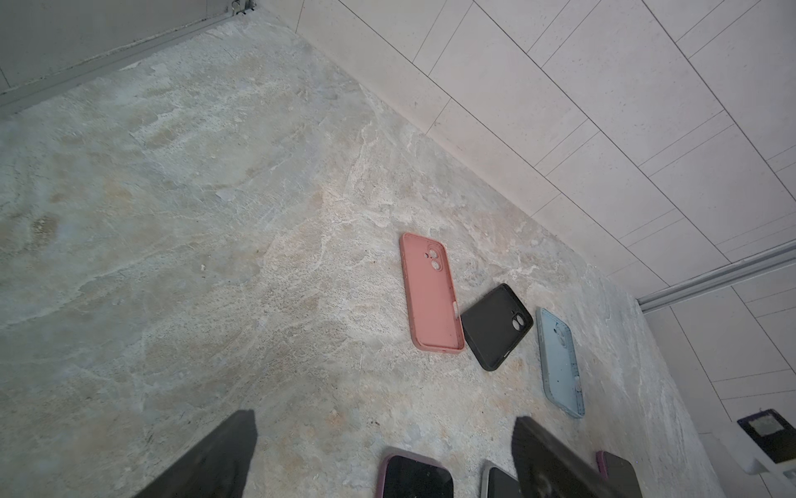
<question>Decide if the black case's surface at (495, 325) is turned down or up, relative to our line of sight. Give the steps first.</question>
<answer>Normal (right, down, forward): x=0.54, y=-0.52, z=-0.67
Result: up</answer>
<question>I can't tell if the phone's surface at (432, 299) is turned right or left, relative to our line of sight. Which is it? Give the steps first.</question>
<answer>Normal (right, down, forward): x=0.53, y=-0.52, z=-0.67
Result: right</answer>
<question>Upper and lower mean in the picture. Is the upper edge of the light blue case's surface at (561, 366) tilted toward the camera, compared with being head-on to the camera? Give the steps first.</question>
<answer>Normal (right, down, forward): x=0.52, y=-0.52, z=-0.67
Result: no</answer>
